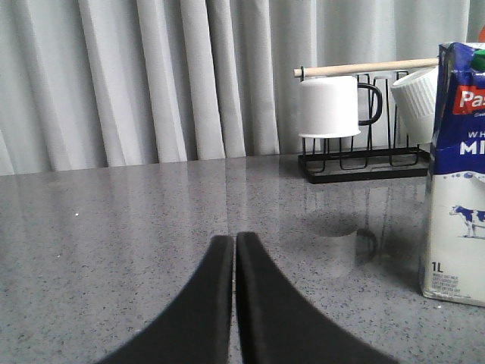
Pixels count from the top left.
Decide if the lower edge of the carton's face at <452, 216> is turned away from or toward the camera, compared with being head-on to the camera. Away.
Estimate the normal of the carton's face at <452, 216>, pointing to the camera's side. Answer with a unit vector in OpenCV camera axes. [-0.35, 0.29, -0.89]
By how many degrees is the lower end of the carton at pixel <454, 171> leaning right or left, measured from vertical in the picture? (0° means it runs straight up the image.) Left by 3 degrees.
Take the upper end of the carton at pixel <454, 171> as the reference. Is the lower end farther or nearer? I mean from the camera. Farther.
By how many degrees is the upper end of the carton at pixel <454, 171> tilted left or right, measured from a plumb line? Left by 2 degrees.
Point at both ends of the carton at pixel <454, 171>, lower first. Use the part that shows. <448, 301> and <460, 42>
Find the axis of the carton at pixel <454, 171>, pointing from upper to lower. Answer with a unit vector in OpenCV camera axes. [0.09, 0.95, 0.28]
